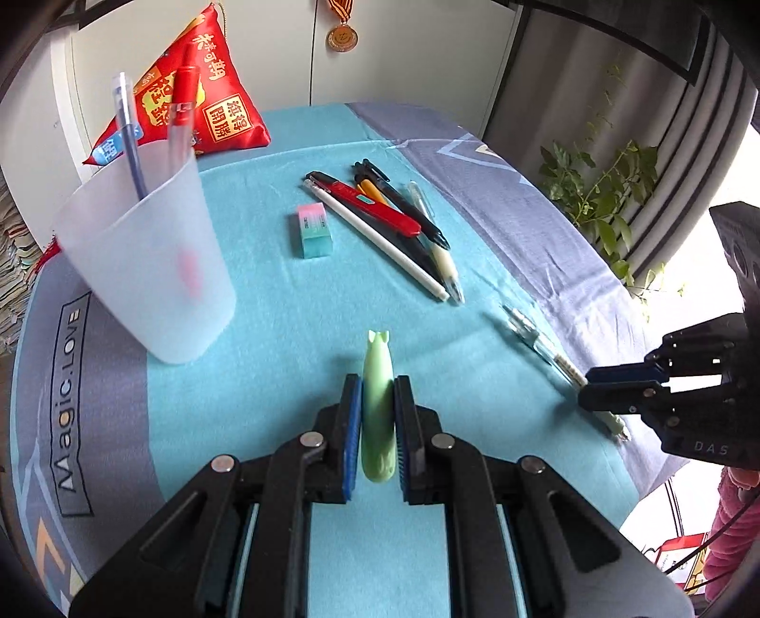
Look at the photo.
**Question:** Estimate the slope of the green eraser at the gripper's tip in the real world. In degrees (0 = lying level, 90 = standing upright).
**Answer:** 3°

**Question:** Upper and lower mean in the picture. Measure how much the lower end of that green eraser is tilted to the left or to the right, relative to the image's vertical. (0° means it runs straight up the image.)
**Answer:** 1° right

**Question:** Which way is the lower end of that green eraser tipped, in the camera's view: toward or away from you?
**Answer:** Toward

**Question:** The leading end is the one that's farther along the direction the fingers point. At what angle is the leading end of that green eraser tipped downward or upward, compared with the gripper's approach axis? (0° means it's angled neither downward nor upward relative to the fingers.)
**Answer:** 44° up

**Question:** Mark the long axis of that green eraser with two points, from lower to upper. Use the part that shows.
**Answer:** 378,482 and 376,331

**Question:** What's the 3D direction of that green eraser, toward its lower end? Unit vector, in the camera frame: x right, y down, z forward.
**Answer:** (0.01, 0.86, -0.51)

